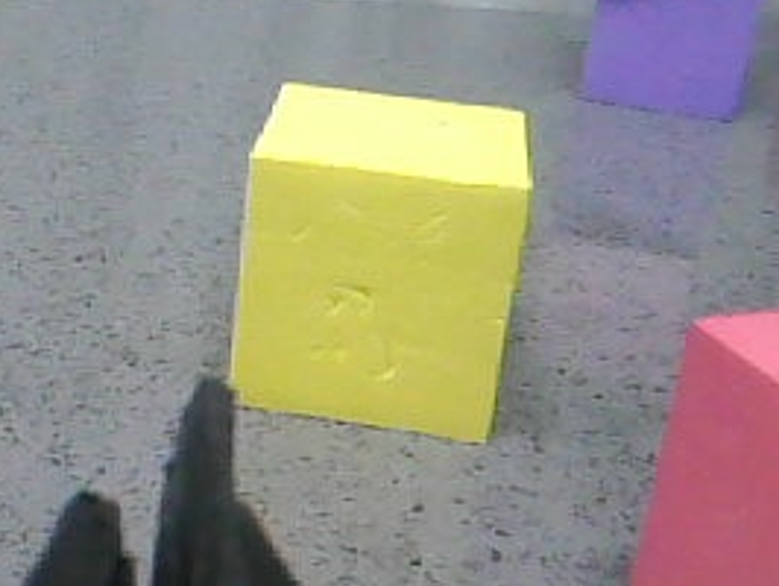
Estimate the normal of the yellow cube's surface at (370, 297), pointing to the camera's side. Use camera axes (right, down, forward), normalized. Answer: x=-0.07, y=0.39, z=-0.92
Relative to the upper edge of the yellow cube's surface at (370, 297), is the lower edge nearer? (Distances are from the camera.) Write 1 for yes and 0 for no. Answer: 0
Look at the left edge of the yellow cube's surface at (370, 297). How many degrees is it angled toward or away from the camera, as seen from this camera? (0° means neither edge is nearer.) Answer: 5° away
